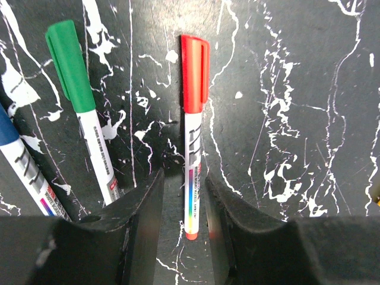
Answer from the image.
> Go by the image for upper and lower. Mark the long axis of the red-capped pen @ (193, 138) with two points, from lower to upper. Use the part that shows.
(190, 239) and (196, 34)
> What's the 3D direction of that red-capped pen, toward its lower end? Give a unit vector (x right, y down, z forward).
x=-0.02, y=0.91, z=0.42
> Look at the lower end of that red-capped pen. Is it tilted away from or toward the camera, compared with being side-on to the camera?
Away from the camera.
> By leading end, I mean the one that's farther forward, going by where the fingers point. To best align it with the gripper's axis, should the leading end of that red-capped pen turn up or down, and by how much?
Turn it 65° down.
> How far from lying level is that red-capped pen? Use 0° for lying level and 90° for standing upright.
0°.
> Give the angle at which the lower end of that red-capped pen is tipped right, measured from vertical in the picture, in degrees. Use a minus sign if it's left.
-2
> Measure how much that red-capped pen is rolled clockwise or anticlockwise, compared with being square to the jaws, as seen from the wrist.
1° clockwise.
